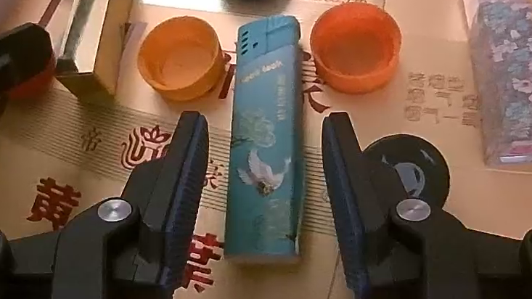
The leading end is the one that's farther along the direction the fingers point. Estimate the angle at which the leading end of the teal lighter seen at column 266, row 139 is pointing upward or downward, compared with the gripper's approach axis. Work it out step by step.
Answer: Ends: upper column 267, row 15; lower column 265, row 262
Axis, lower to upper (right, down, forward): [0.01, -0.94, 0.34]
Fingers: [0.00, -0.54, 0.84]
Result: up by 37 degrees
